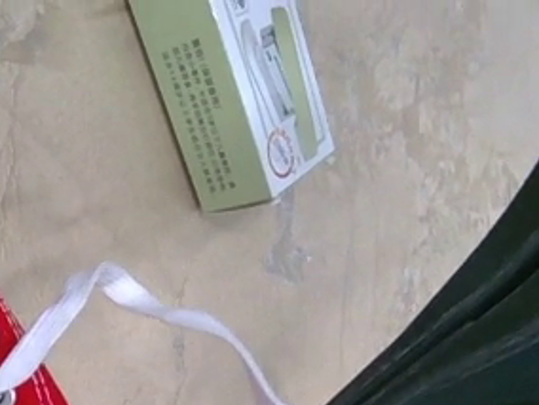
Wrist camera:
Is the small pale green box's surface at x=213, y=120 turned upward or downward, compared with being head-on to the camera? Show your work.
Normal (right, down, forward): (-0.47, 0.34, -0.81)
Result: down
